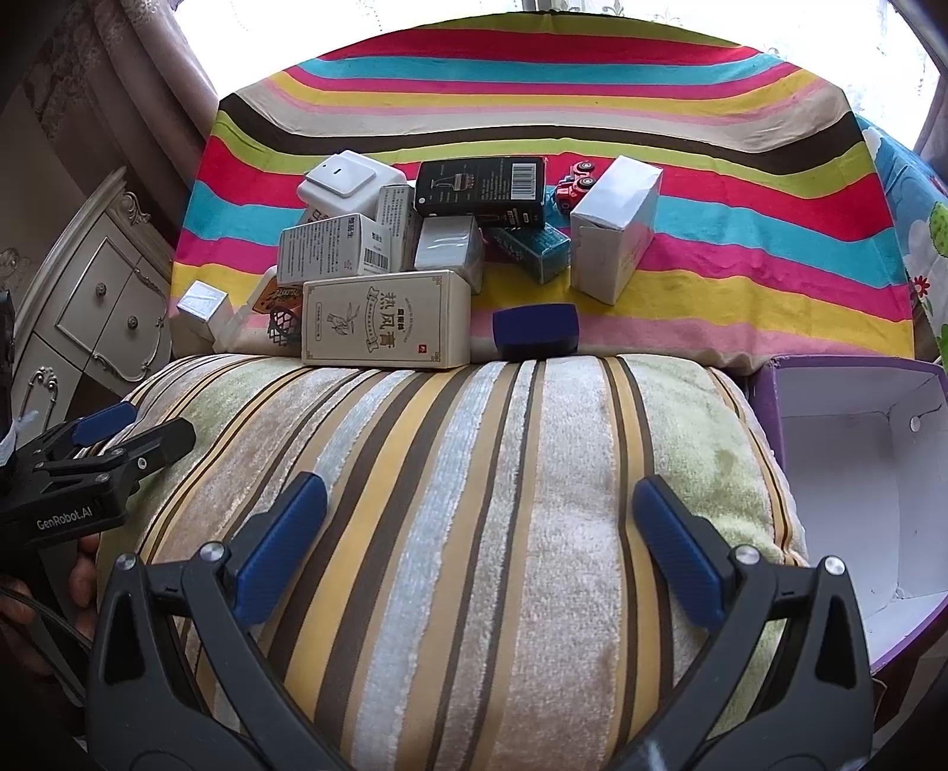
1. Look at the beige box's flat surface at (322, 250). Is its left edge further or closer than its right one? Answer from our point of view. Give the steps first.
Normal (right, down, forward): x=-0.25, y=0.13, z=-0.96
Result: further
